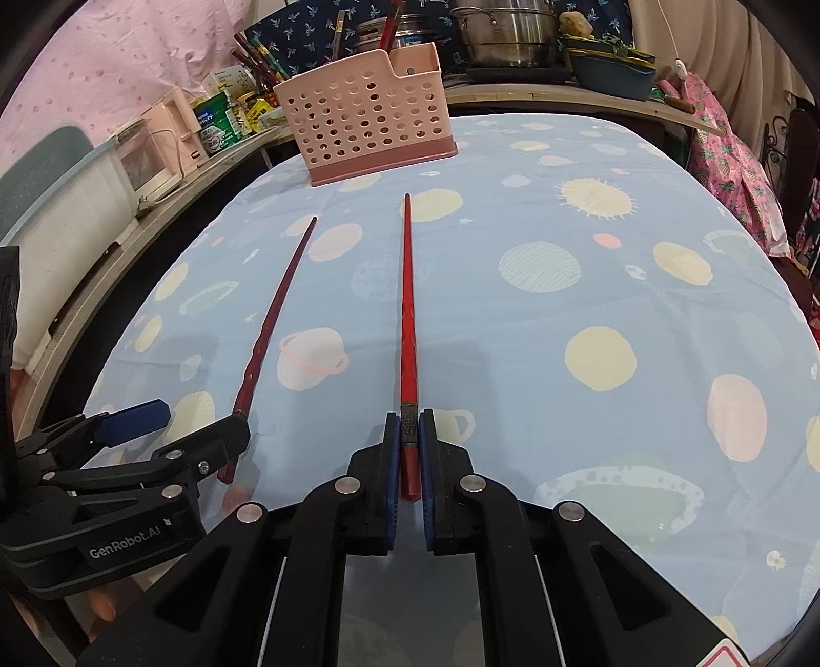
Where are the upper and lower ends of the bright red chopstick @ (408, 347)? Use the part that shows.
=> (407, 194) and (410, 501)
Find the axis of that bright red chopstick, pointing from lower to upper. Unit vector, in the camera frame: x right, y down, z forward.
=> (-0.01, -0.75, 0.67)
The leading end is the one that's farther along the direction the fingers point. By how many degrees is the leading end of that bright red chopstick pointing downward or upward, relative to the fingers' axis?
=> Up by 35°
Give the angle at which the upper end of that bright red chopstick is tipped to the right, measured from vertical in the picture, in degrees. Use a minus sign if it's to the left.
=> -1
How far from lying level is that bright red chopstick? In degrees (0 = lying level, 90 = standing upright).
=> 1°
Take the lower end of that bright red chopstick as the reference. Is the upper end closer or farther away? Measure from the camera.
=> Farther away
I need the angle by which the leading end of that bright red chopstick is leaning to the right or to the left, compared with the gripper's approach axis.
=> Left by 1°
